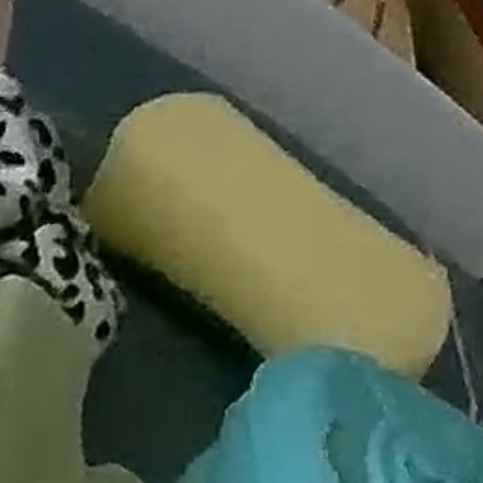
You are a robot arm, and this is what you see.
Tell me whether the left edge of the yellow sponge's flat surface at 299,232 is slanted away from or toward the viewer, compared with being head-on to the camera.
toward the viewer
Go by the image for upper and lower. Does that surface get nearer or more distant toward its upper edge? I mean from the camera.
more distant
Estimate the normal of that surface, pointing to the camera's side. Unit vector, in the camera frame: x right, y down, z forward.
[0.43, -0.73, -0.53]
